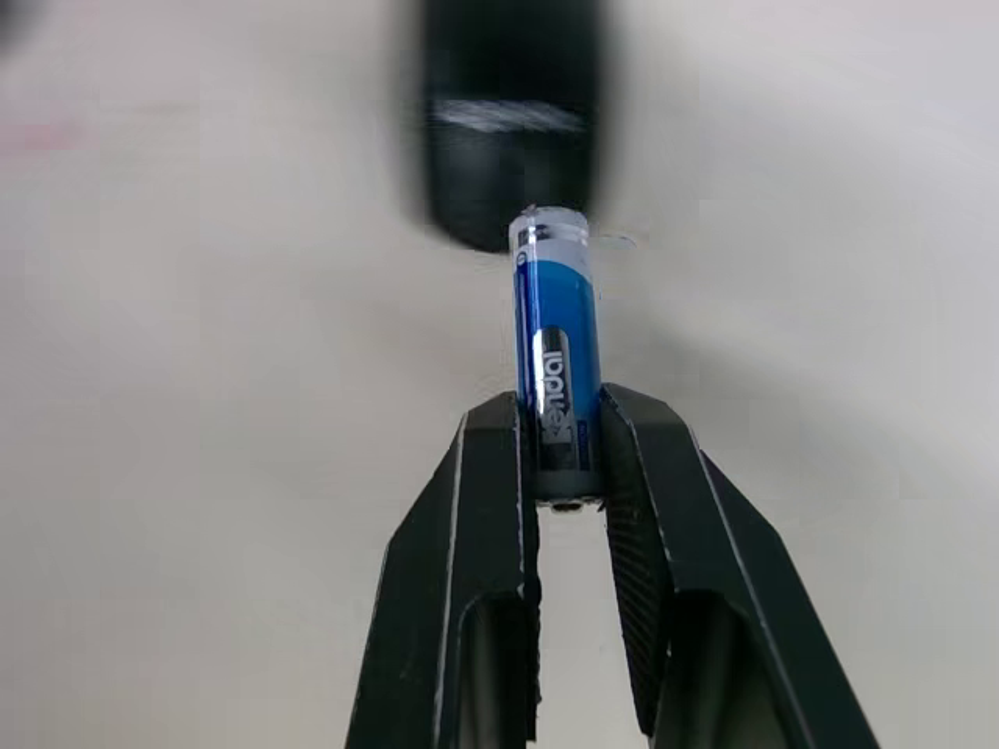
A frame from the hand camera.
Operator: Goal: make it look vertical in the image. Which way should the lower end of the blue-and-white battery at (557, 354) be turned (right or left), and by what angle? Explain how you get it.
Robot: Ends: lower (568, 500); upper (546, 206)
Result: turn it left by 4°
